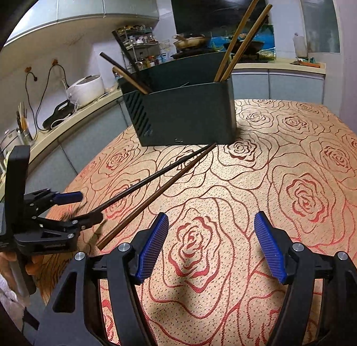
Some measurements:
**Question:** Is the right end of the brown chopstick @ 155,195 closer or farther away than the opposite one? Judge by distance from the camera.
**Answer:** farther away

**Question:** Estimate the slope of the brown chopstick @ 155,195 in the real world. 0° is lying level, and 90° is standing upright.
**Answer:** 1°

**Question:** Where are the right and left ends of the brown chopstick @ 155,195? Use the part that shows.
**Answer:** 217,144 and 98,248

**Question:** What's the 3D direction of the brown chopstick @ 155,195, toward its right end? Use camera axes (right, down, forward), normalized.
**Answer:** (0.69, -0.57, 0.44)

